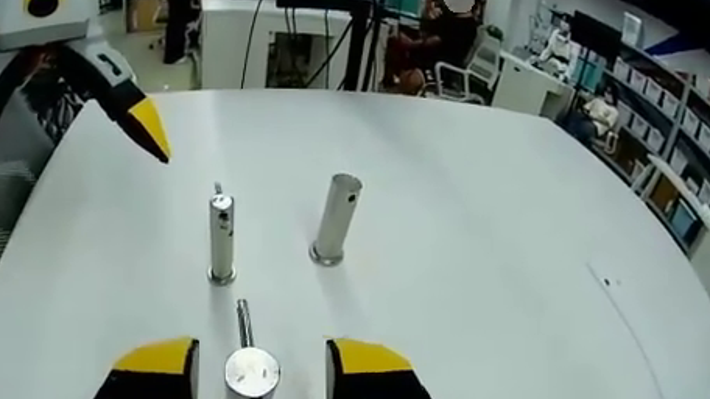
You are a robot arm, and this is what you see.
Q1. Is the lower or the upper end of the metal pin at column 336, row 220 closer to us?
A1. Upper.

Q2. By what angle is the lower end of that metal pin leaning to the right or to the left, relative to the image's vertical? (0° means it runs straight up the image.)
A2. 16 degrees left.

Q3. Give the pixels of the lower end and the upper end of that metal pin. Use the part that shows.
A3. column 322, row 264 and column 349, row 175

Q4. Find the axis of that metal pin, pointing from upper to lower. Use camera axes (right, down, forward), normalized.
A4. x=-0.25, y=0.79, z=0.57

